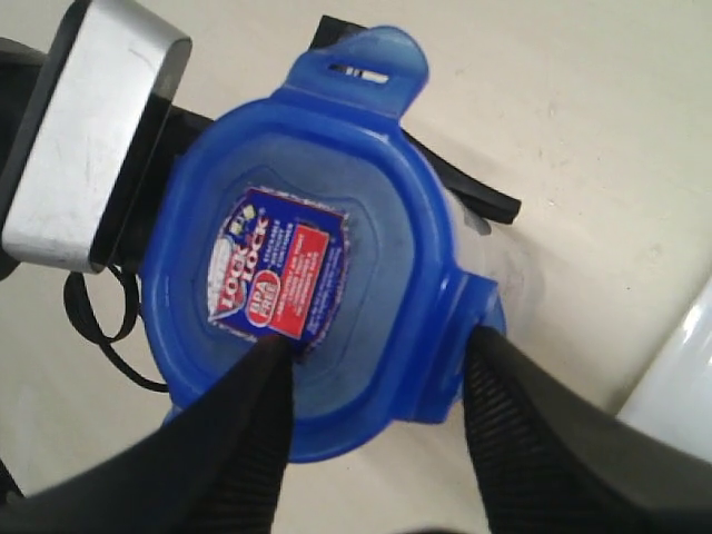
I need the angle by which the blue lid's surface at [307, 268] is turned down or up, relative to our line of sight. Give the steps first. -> Normal (right, down, forward): x=-0.34, y=-0.02, z=-0.94
Result: 1° up
